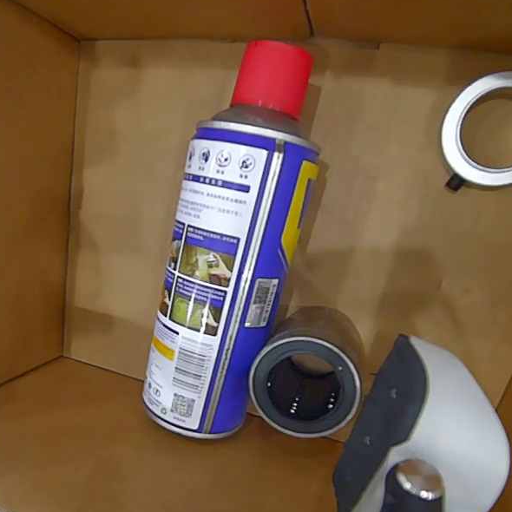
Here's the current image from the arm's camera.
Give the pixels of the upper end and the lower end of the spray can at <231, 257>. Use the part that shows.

<287, 43> and <182, 436>

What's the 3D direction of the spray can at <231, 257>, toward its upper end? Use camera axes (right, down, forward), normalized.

(0.27, -0.96, -0.09)

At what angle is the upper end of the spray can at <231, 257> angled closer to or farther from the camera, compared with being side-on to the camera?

7° closer to the camera

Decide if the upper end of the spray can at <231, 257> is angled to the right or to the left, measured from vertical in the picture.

to the right

